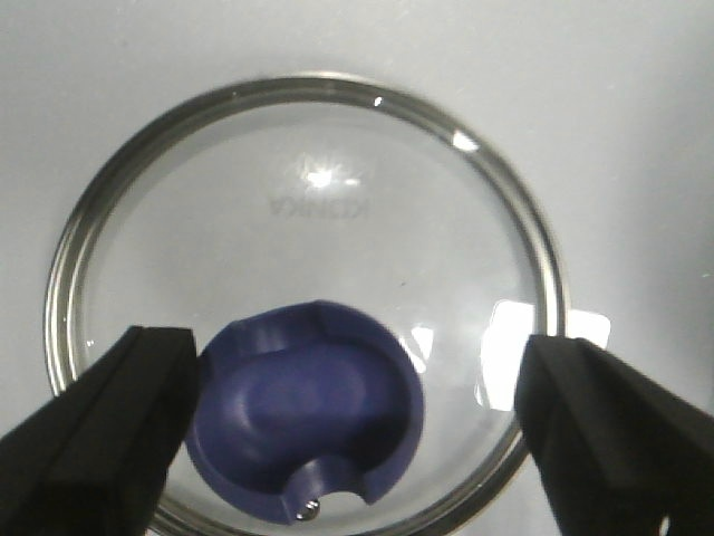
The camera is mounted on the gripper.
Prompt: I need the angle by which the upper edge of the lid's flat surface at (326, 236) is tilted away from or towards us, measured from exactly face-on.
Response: Towards by 10 deg.

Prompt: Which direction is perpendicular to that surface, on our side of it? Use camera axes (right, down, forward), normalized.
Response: (0.03, 0.22, -0.97)

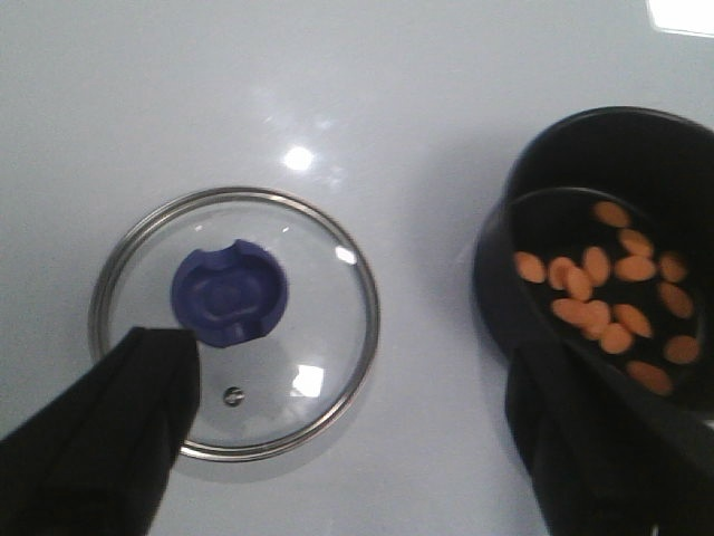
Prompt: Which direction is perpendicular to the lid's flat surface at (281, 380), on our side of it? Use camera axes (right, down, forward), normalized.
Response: (0.08, -0.32, -0.94)

